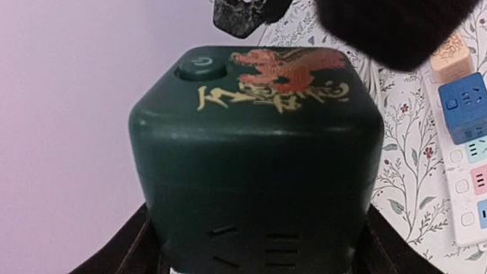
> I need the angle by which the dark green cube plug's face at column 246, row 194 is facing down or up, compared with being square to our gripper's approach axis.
9° up.
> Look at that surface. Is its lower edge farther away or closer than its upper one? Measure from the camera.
Farther away.
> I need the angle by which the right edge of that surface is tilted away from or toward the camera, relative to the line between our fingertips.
5° toward the camera.
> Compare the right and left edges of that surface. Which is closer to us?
The right edge.
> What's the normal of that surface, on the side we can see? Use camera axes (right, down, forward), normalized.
[-0.12, 0.51, -0.85]
